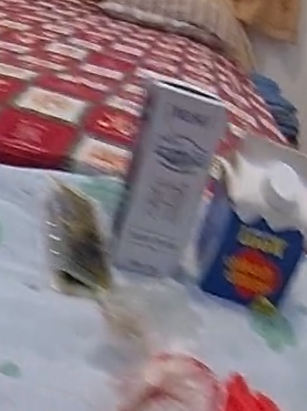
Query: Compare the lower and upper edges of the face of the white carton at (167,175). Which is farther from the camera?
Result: lower
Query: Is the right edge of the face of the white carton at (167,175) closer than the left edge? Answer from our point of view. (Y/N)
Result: N
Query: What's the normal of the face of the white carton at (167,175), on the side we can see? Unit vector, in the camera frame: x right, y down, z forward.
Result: [0.14, 0.40, -0.90]
